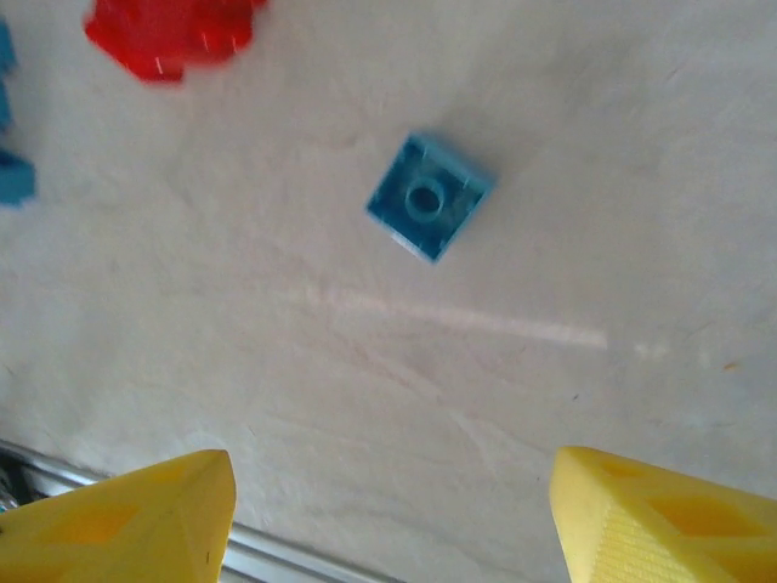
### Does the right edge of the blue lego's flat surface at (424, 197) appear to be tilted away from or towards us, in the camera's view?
Towards us.

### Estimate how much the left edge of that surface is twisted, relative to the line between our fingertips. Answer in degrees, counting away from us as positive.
21

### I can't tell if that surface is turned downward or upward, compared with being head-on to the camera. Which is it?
Downward.

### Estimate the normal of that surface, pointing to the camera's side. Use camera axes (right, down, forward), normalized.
[-0.36, 0.32, -0.88]

